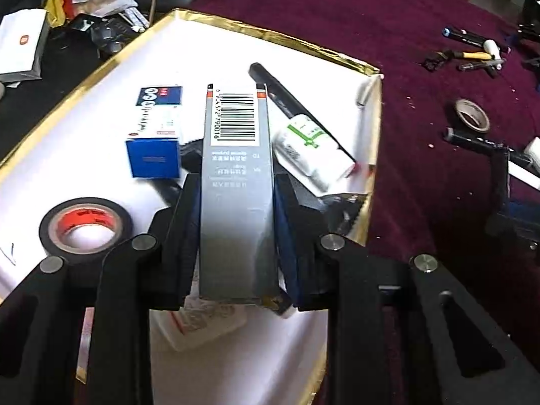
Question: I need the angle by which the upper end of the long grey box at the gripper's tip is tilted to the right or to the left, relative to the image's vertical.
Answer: 0°

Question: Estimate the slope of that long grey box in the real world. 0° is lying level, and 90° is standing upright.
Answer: 10°

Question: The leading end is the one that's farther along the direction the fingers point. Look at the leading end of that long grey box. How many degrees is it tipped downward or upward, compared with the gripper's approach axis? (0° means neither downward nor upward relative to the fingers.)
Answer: Upward by 38°

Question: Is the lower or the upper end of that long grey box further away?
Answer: The upper end

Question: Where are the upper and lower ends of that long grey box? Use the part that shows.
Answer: (x=238, y=82) and (x=237, y=307)

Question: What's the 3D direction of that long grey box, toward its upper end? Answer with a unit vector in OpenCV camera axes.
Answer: (-0.04, -0.95, 0.30)

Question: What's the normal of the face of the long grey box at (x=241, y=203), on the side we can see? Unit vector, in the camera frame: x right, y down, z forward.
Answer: (0.10, -0.30, -0.95)

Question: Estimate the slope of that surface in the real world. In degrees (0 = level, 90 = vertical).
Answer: 11°

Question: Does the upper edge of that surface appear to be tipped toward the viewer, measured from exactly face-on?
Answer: Nope

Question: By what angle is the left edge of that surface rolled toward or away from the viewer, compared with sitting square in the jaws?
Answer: 0°

